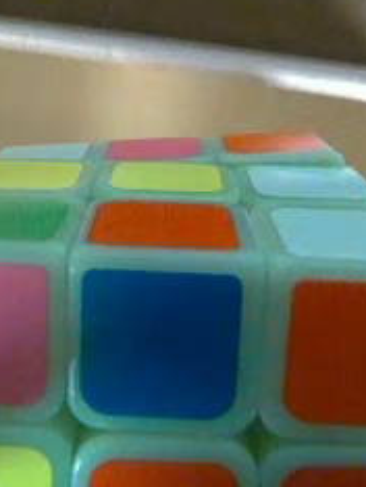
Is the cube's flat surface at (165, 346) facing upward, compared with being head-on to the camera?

No

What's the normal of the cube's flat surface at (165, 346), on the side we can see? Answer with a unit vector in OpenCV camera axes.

(0.01, 0.32, -0.95)

